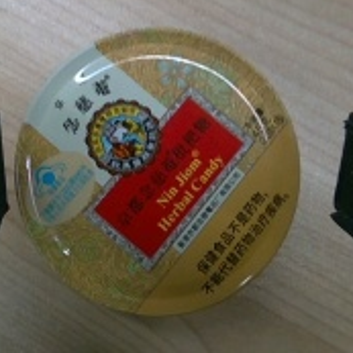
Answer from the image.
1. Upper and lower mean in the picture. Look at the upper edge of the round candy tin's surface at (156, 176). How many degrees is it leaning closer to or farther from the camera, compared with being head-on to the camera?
4° closer to the camera
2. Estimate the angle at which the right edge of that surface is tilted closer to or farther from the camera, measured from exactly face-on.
3° farther from the camera
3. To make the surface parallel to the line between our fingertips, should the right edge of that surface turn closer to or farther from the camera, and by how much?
0°
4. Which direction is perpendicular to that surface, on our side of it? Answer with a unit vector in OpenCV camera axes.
x=0.10, y=0.07, z=-0.99
